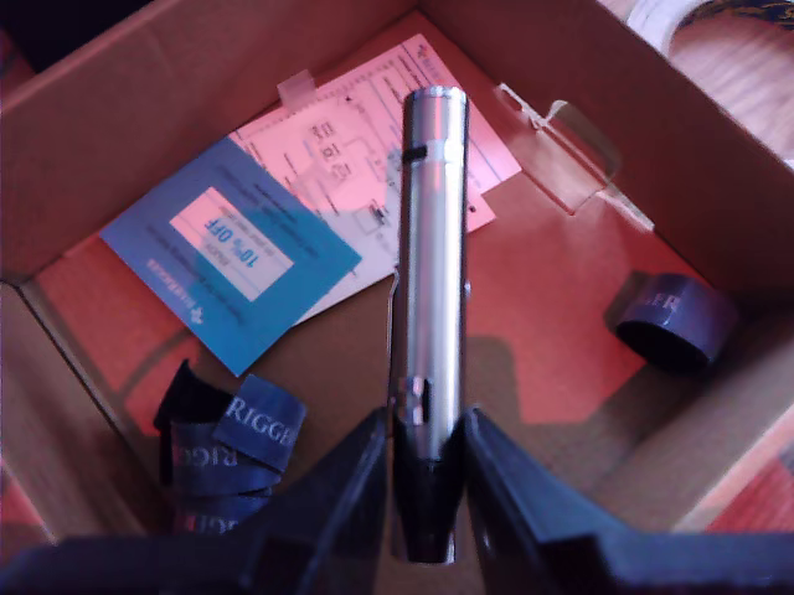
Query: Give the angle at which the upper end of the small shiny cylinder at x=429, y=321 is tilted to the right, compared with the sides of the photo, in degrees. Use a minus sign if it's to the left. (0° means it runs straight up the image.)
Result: 2
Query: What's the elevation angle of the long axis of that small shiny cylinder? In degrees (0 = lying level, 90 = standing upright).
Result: 5 degrees
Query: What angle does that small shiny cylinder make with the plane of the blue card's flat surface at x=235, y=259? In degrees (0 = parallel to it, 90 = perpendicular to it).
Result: 7 degrees
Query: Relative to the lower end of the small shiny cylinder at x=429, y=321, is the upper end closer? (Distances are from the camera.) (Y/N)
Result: N
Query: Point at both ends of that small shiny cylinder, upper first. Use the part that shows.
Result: x=437, y=87 and x=422, y=561
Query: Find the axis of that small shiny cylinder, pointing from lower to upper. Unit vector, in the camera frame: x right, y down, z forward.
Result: (0.04, -0.98, 0.20)
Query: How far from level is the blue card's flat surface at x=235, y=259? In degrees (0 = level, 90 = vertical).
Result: 2 degrees
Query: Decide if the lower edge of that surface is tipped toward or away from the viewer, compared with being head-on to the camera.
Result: Toward
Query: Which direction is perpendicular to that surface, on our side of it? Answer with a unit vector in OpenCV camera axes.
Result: (-0.01, -0.32, -0.95)
